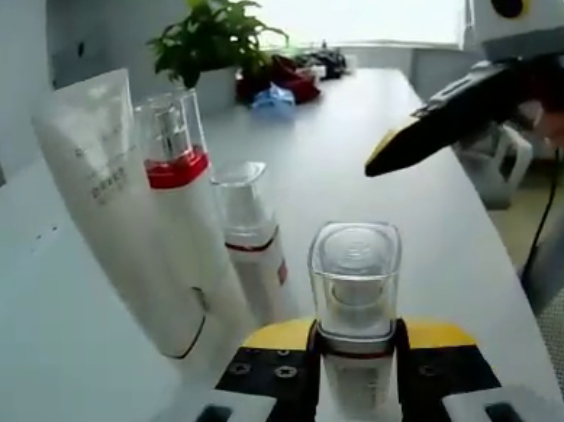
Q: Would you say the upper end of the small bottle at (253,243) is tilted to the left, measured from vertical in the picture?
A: Yes
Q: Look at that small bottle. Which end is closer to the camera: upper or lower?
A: The upper end
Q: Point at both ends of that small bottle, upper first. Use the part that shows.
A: (234,162) and (277,322)
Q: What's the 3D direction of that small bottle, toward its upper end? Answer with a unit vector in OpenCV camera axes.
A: x=-0.17, y=-0.89, z=-0.42
